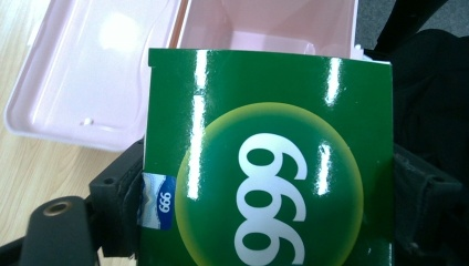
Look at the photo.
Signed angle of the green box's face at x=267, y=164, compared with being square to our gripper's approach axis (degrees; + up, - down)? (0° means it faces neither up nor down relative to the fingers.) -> 20
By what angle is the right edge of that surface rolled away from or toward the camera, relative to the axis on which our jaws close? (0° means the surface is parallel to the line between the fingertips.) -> toward by 1°
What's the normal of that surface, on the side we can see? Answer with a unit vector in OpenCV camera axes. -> (-0.01, -0.04, -1.00)
